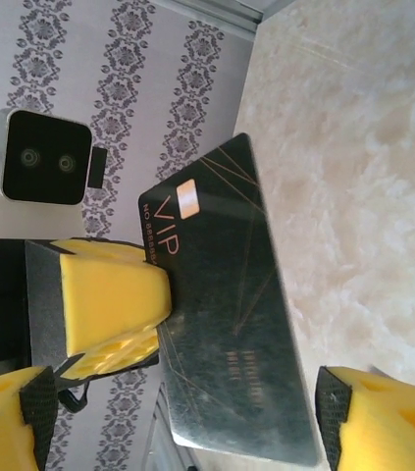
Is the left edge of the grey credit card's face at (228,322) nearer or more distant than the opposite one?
more distant

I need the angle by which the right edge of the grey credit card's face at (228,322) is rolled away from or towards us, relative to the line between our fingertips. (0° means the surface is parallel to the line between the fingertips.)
44° towards

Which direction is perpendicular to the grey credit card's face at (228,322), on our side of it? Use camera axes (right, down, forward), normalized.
[-0.65, 0.01, -0.76]

